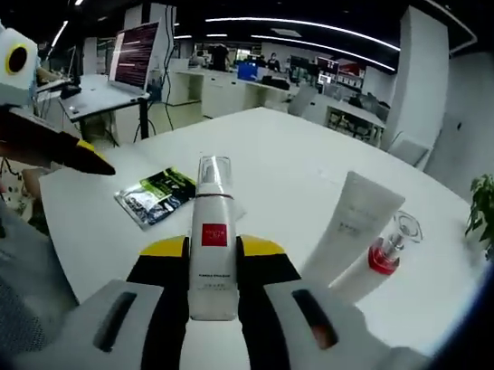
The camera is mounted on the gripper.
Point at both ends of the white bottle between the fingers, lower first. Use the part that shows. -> <212, 320> and <215, 157>
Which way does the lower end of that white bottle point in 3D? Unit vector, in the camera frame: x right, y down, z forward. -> x=0.10, y=0.79, z=-0.61
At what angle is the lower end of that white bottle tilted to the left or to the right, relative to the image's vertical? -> Left by 1 degree.
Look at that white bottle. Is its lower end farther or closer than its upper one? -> Closer.
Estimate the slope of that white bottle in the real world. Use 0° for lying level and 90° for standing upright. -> 14 degrees.
